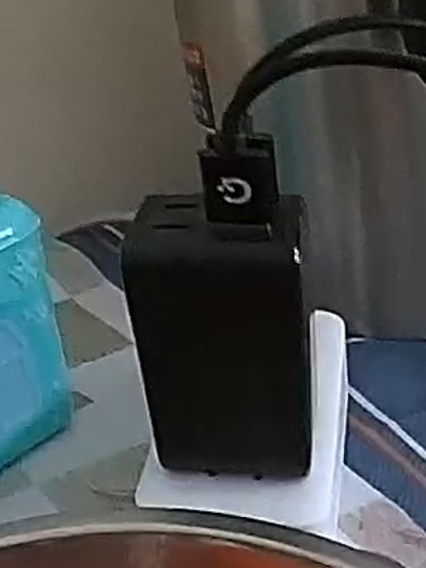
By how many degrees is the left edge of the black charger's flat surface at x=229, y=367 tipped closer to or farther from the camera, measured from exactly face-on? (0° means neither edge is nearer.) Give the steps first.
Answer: Normal (right, down, forward): [-0.12, 0.45, -0.89]
Result: 8 degrees farther from the camera
